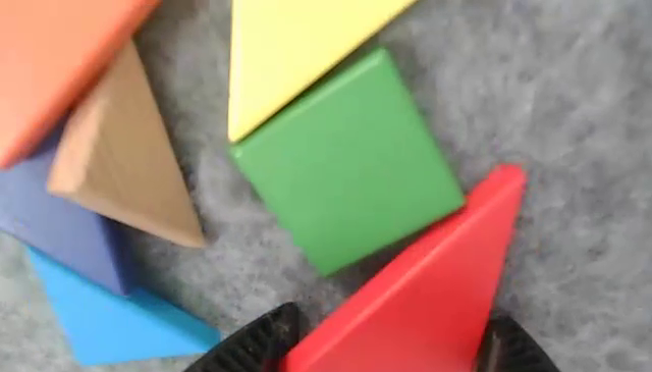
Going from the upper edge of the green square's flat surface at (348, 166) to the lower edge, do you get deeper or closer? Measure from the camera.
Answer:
deeper
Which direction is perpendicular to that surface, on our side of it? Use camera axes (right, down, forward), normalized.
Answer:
[-0.02, 0.36, -0.93]
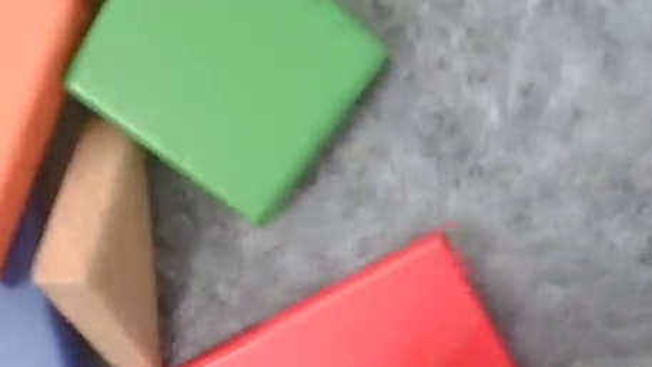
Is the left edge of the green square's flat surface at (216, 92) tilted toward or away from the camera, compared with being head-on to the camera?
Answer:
away
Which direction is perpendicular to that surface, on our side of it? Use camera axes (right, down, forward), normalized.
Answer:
[-0.07, 0.16, -0.98]
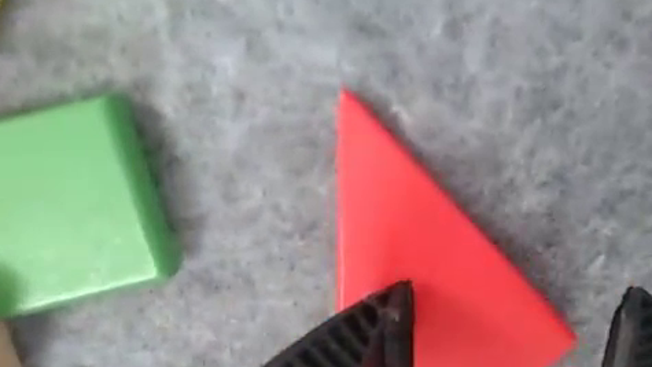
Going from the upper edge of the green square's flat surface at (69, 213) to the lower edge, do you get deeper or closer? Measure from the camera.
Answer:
deeper
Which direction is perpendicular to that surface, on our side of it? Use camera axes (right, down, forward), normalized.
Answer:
[-0.12, 0.21, -0.97]
